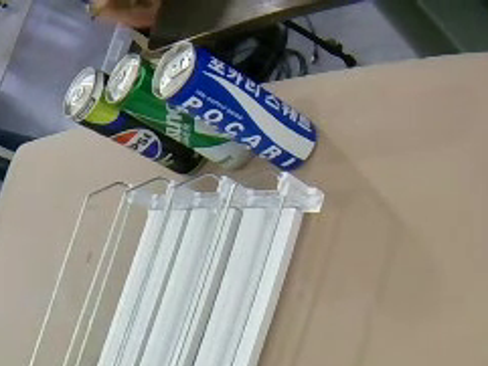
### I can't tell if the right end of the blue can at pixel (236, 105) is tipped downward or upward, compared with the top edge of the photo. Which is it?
Down

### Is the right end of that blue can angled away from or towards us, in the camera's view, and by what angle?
Away by 30 degrees

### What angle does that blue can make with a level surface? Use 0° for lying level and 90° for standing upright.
88 degrees

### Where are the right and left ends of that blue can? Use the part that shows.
(310, 153) and (159, 61)

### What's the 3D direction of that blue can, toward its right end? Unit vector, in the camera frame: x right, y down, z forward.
(0.73, 0.41, 0.54)

